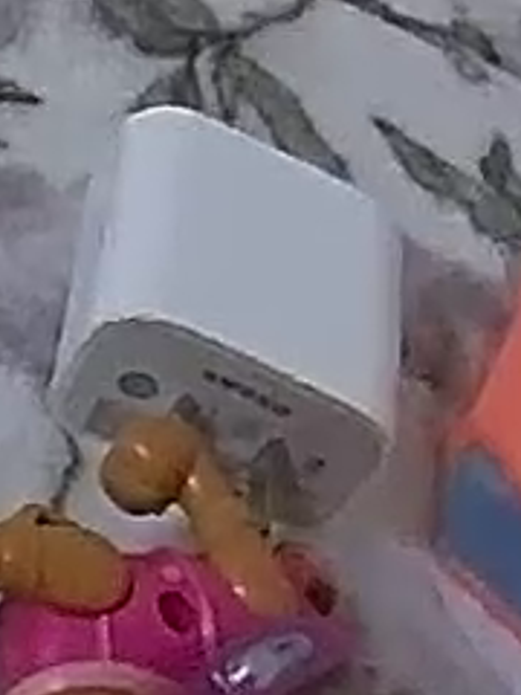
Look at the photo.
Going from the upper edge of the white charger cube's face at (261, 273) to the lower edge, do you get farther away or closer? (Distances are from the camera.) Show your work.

Normal (right, down, forward): [0.42, -0.62, -0.67]
Result: closer

